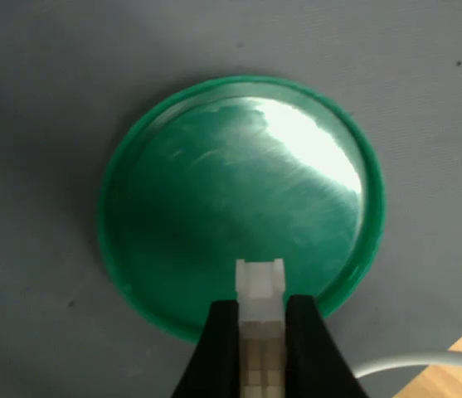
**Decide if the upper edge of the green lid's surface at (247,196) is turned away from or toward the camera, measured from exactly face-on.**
Toward.

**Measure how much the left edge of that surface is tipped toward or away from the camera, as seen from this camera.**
Toward by 6 deg.

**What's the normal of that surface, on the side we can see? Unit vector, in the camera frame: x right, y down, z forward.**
x=0.07, y=0.31, z=-0.95

